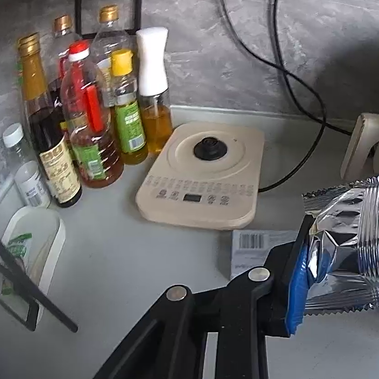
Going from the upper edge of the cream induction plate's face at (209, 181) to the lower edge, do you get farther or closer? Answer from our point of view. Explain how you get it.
Normal (right, down, forward): (-0.15, -0.73, -0.66)
Result: closer
